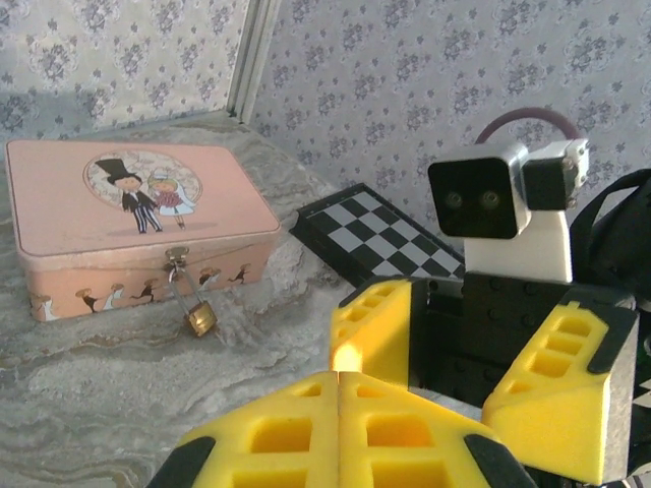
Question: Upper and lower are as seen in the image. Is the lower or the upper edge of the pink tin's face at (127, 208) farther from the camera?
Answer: The upper edge

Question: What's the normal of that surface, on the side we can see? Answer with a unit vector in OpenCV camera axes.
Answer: x=0.35, y=-0.72, z=-0.60

